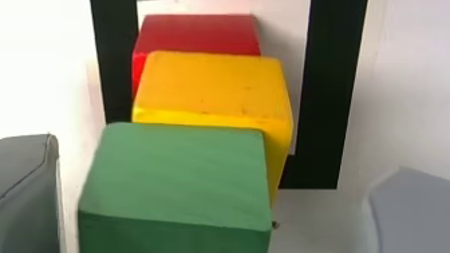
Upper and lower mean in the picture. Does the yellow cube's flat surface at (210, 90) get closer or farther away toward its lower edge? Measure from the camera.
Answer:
Closer
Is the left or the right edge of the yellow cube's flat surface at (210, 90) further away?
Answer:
The right edge
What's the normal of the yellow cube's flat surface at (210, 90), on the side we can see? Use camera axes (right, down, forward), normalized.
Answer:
(0.11, -0.86, -0.50)
